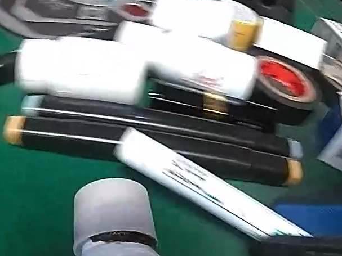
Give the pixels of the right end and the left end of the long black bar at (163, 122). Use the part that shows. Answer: (302, 150) and (23, 102)
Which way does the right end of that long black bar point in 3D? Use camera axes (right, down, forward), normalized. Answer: [0.97, 0.16, 0.20]
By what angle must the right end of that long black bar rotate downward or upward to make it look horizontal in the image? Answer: turn it up by 10°
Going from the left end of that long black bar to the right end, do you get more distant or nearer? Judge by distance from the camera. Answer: more distant
